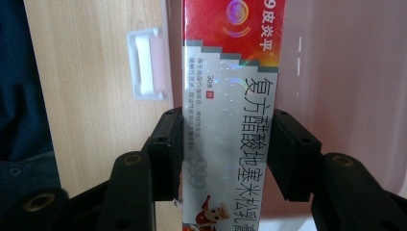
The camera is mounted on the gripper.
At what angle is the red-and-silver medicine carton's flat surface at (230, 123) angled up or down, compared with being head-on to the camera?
Down by 16°
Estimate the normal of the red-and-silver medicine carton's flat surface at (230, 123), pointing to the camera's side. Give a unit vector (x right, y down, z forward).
(-0.06, 0.23, -0.97)
